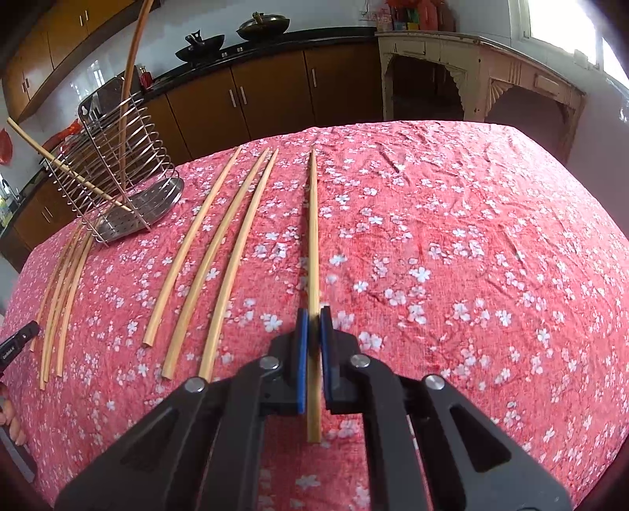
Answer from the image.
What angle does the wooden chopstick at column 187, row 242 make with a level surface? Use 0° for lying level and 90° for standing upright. 0 deg
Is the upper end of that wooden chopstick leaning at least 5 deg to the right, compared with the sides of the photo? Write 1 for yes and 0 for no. 1
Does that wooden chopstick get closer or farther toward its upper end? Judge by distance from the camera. Farther
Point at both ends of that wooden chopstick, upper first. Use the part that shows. column 242, row 146 and column 147, row 345
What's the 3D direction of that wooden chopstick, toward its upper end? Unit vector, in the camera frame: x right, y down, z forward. [0.05, -0.78, 0.63]
